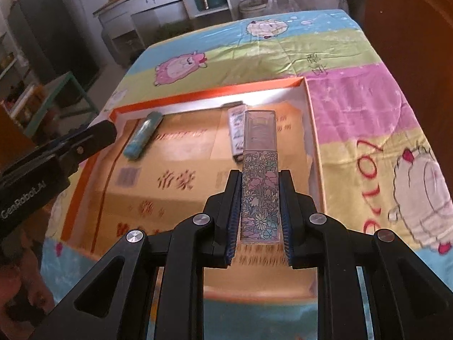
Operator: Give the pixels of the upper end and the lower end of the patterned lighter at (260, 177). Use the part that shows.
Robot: (260, 110) and (260, 243)
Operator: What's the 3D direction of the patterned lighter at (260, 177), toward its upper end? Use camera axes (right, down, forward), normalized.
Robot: (0.08, -0.91, 0.41)
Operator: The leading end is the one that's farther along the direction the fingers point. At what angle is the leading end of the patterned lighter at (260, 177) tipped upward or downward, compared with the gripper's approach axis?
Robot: 38° up
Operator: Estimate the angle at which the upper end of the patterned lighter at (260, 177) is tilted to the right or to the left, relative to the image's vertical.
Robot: 0°
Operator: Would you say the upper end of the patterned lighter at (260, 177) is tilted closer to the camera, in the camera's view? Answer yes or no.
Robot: no
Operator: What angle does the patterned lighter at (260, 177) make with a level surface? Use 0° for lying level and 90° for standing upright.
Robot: 5°
